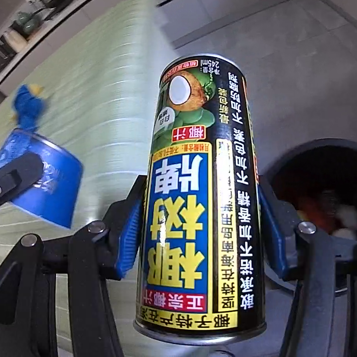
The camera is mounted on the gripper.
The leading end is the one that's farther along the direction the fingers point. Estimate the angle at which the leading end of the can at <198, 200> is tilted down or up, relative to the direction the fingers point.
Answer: 41° up
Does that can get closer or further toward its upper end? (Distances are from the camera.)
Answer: further
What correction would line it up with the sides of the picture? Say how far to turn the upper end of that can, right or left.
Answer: 0°
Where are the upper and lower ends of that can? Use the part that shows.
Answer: <199, 54> and <197, 343>
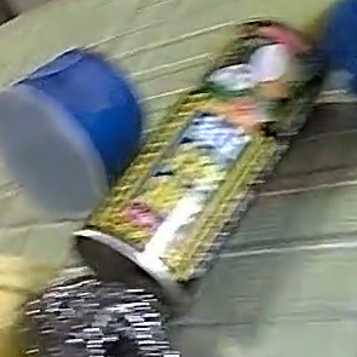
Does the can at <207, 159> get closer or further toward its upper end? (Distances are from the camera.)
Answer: further
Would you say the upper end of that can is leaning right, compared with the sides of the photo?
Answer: yes
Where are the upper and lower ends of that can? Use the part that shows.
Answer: <304, 34> and <116, 289>
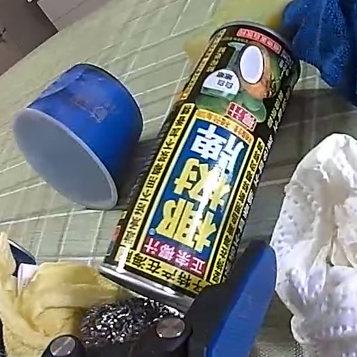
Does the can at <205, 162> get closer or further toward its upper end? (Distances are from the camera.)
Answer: further
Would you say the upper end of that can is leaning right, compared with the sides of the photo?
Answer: yes
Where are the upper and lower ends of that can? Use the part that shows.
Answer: <271, 30> and <153, 300>
